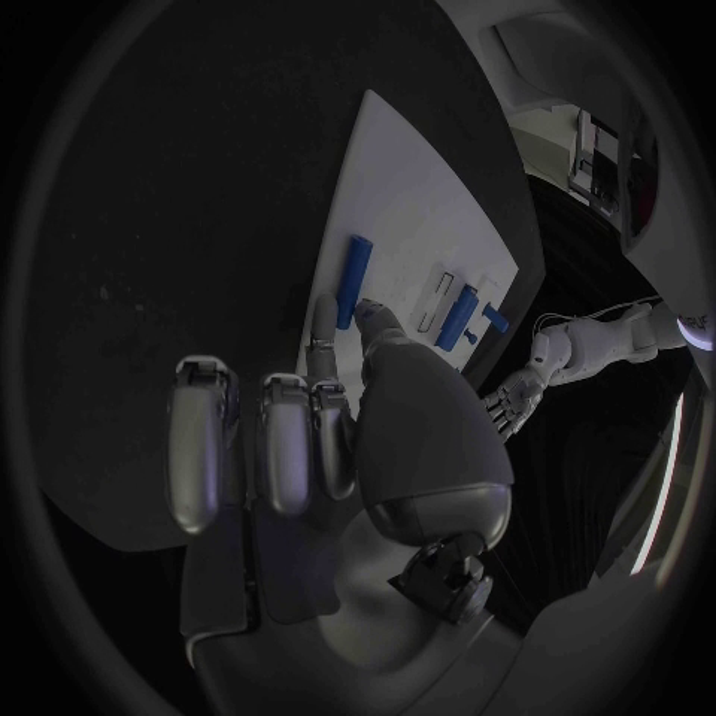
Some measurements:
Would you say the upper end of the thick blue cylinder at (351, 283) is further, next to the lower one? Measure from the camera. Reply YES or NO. NO
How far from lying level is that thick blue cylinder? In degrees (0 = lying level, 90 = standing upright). 0°
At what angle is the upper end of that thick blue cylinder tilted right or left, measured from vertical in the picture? right by 14°
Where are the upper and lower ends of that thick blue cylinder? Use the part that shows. (363, 237) and (340, 329)
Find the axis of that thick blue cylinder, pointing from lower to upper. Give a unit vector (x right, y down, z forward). (0.30, -0.78, -0.55)
